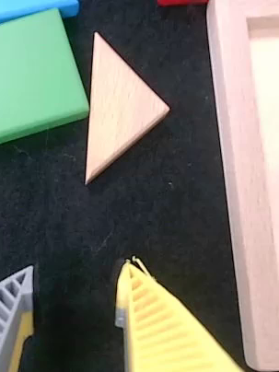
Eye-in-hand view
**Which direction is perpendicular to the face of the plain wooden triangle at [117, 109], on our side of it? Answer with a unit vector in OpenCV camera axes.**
[0.15, -0.18, -0.97]

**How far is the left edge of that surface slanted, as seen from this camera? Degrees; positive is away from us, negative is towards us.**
-6

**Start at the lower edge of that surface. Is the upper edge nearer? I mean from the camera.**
No

